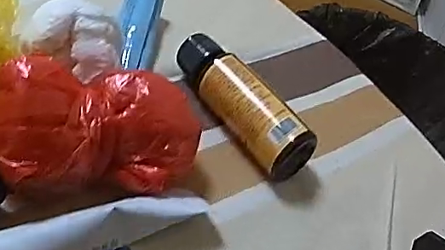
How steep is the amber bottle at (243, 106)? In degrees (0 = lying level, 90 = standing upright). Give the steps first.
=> Ends: upper (183, 43); lower (299, 172)
Axis, lower to upper (right, down, forward): (-0.58, -0.66, 0.48)
Up: (0.26, -0.70, -0.67)
Result: 1 deg
